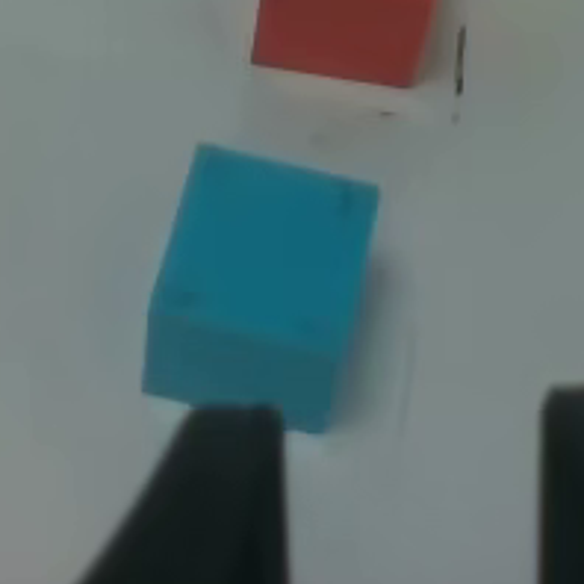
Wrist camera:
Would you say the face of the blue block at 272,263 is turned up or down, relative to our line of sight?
Up.
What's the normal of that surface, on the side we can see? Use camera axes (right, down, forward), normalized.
[0.09, -0.45, -0.89]
